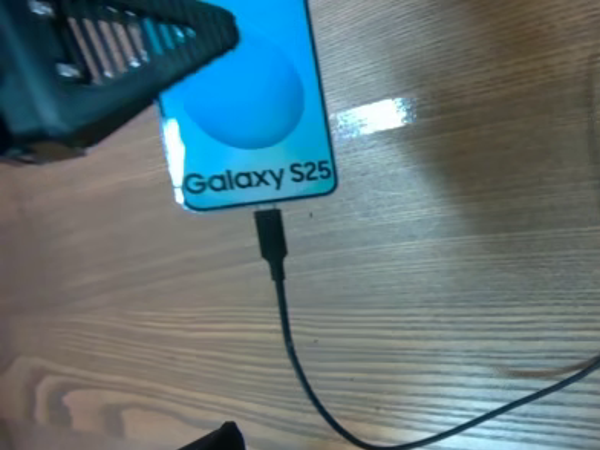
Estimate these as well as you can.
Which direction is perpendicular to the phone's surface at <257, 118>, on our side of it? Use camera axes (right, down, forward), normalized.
(0.04, 0.05, -1.00)

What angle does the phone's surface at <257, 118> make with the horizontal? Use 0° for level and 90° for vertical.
48 degrees

